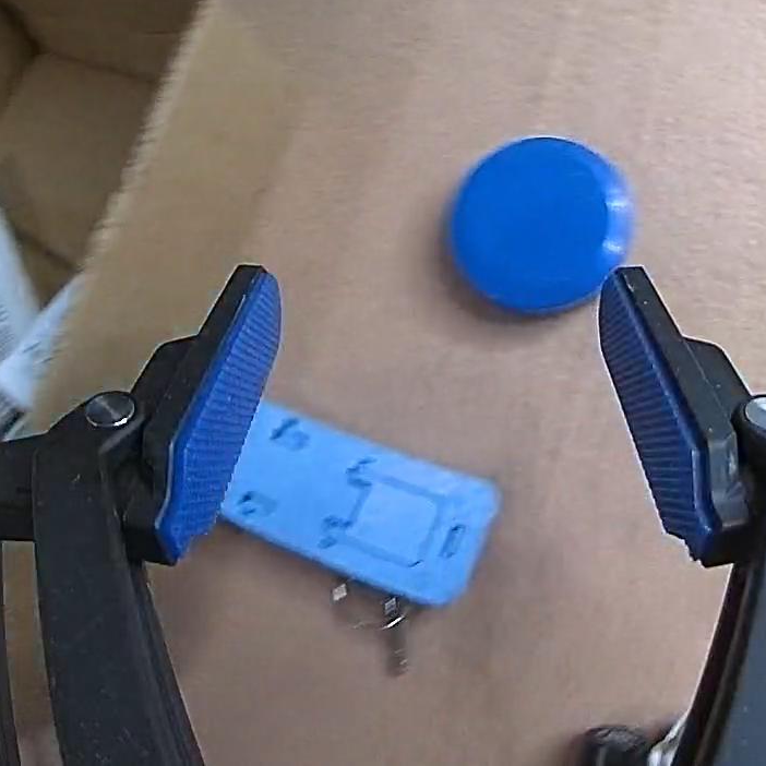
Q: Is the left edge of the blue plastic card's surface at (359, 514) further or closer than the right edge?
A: Further.
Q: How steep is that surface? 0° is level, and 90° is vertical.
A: 13 degrees.
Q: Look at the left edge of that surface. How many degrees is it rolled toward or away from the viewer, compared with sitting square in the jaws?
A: Away from the viewer by 7 degrees.
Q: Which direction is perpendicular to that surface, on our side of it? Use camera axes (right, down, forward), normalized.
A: [-0.19, -0.31, -0.93]
